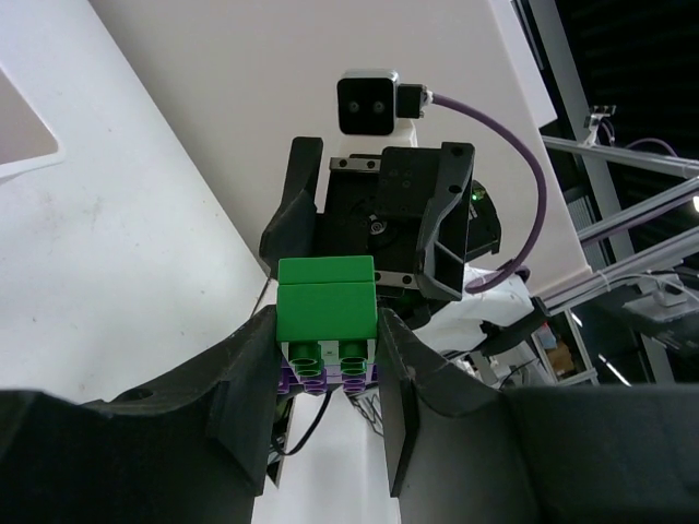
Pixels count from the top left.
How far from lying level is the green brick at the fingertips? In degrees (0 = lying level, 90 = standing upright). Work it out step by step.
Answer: Ends: right (373,269); left (278,272)
Axis, left to right (right, down, forward): [1.00, -0.03, -0.01]
Up: [0.88, -0.45, -0.17]
Result: 63 degrees.
